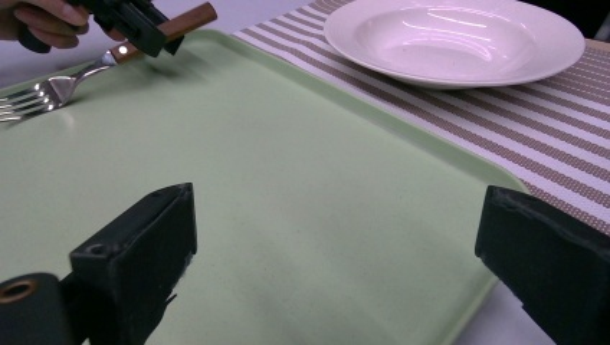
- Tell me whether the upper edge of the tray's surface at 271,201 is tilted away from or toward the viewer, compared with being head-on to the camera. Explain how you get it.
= Normal (right, down, forward): x=-0.06, y=-0.71, z=-0.71
Result: Away from the viewer.
